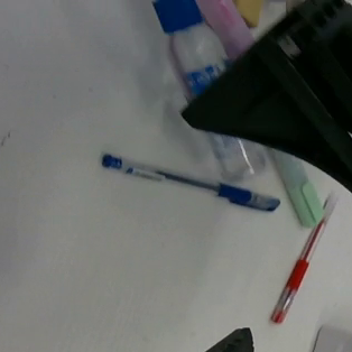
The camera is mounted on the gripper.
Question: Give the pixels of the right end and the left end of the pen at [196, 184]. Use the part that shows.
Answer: [278, 206] and [102, 158]

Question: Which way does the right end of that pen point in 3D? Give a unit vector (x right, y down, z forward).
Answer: x=0.83, y=0.21, z=0.52

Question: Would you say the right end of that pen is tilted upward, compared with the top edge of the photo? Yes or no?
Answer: No.

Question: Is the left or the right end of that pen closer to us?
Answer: Left.

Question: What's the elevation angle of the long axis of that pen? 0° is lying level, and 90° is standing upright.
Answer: 3 degrees.

